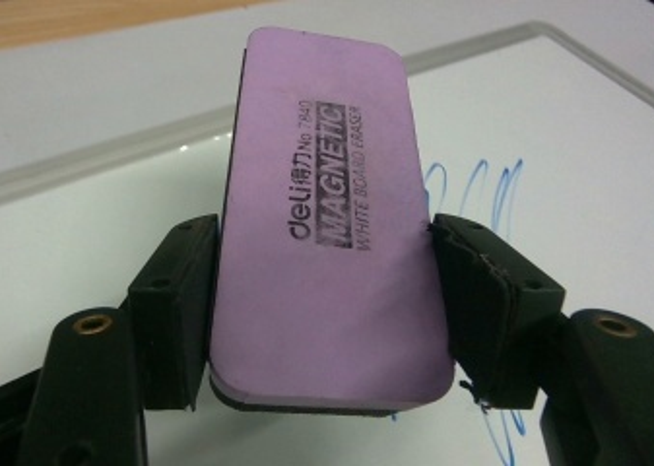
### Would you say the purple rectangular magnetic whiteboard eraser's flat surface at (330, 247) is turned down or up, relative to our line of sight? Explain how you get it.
Normal (right, down, forward): [0.23, -0.47, -0.85]
Result: up

